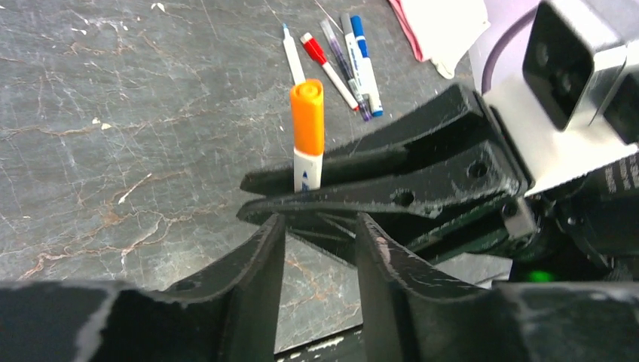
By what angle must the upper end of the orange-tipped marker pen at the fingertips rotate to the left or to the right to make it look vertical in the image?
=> 0°
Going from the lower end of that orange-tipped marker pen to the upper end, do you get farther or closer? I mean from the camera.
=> closer
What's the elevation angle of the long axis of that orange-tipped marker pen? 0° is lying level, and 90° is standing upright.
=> 50°
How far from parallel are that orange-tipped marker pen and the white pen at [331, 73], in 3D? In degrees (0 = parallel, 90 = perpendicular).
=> 48°
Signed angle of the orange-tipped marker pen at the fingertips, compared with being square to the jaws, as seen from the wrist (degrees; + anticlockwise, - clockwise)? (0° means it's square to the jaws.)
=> -3
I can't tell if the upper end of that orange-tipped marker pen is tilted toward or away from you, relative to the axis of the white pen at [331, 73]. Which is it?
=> toward
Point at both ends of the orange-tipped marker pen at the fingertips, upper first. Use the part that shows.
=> [308, 79] and [307, 192]
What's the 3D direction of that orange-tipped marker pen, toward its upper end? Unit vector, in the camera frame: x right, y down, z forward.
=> (0.03, -0.59, -0.81)
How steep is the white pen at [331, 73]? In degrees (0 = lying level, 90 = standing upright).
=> 2°
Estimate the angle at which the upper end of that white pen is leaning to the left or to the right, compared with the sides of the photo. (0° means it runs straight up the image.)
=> 36° left
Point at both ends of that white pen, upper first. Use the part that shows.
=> [303, 35] and [357, 109]
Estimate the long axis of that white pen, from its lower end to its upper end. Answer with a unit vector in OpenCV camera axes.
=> (-0.61, -0.72, -0.33)
